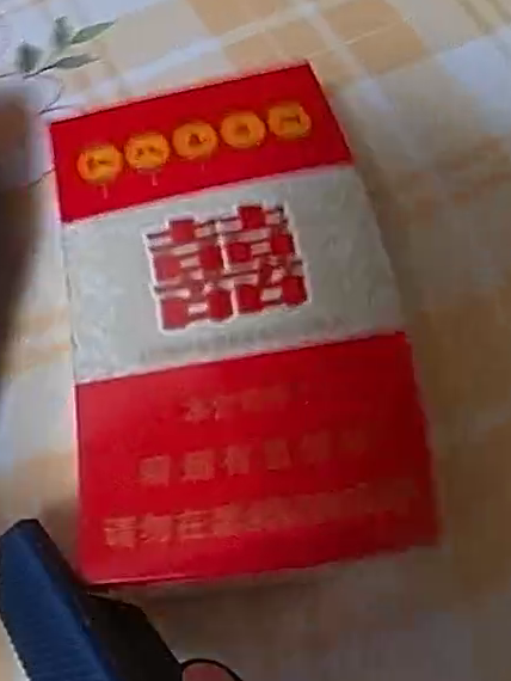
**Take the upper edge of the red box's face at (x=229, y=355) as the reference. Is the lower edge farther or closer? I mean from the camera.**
closer

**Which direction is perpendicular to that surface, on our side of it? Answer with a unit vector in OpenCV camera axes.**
(0.04, -0.42, -0.91)

